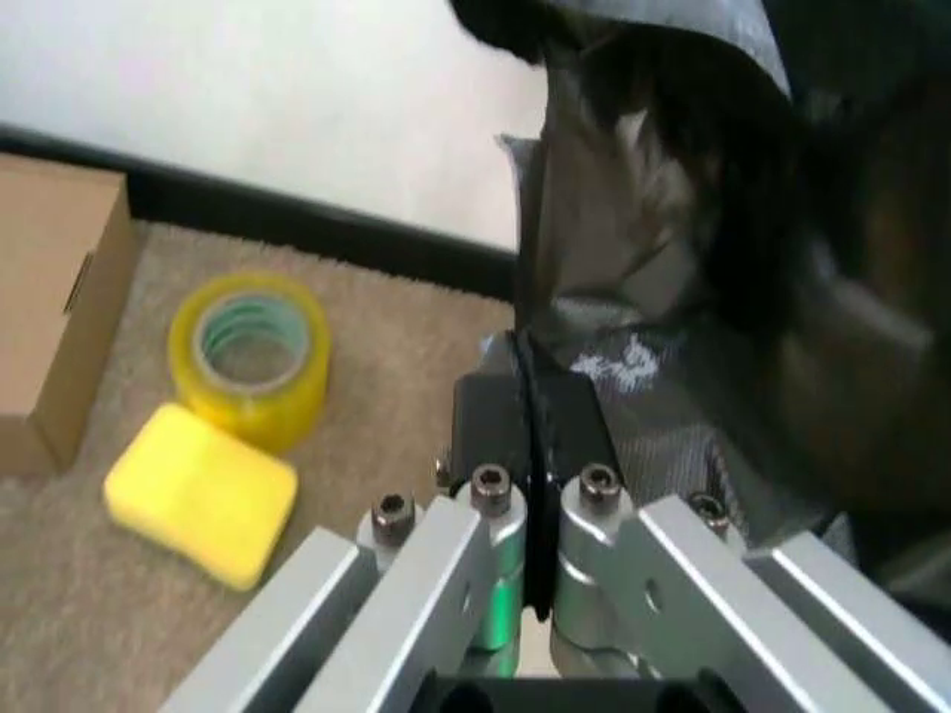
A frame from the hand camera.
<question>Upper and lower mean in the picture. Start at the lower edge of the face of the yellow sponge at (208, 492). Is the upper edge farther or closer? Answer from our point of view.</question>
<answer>Farther.</answer>
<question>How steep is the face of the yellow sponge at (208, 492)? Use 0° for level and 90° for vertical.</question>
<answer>81 degrees.</answer>
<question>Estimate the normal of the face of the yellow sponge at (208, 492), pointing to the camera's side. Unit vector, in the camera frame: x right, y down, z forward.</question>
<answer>x=0.31, y=-0.56, z=-0.77</answer>
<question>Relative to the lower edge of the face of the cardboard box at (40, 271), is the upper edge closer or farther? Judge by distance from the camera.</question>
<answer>Farther.</answer>
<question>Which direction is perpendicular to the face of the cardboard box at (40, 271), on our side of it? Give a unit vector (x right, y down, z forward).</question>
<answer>x=0.34, y=-0.63, z=-0.70</answer>
